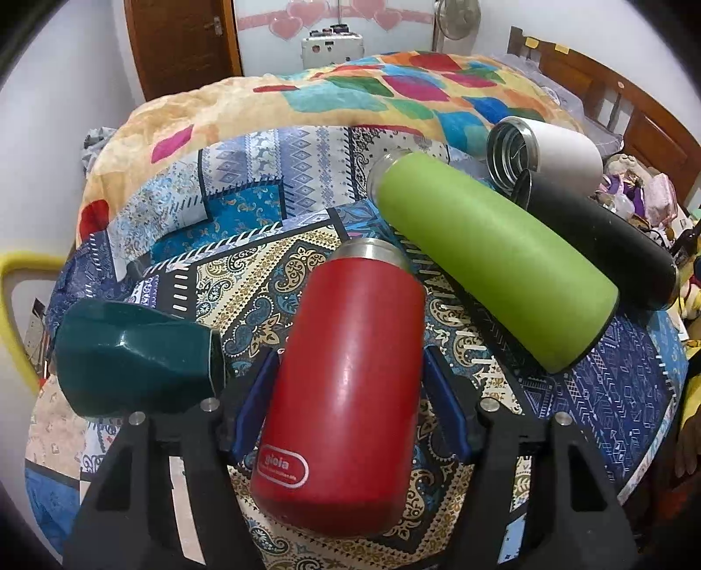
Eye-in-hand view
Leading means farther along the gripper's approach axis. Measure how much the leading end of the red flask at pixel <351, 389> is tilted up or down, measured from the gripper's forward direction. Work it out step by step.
Ends: upper <379, 240>; lower <319, 534>
Axis, lower to upper (right, down, forward): (0.19, -0.80, 0.57)
Fingers: (-0.01, -0.27, 0.96)
Result: 39° up
